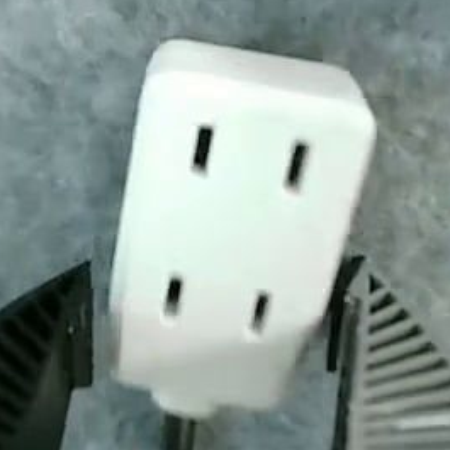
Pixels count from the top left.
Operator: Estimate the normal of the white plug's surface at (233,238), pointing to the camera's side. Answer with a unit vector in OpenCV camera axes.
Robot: x=-0.03, y=0.43, z=-0.90
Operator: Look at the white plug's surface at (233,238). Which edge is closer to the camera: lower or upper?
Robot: The upper edge
